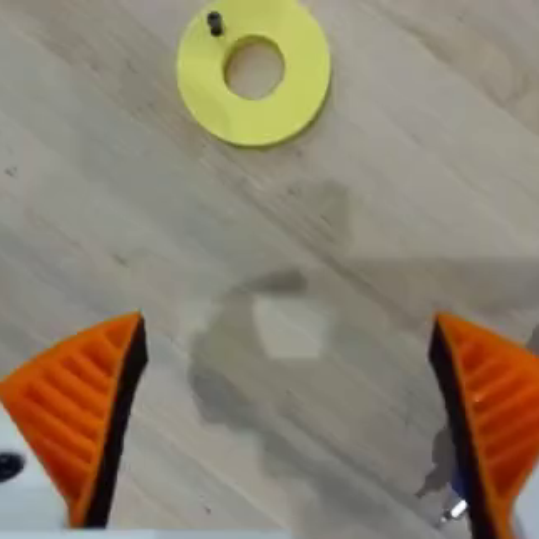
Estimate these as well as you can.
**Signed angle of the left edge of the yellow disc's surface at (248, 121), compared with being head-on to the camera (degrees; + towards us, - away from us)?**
-4

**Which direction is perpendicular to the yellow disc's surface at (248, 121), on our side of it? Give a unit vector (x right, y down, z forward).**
x=-0.04, y=0.04, z=-1.00

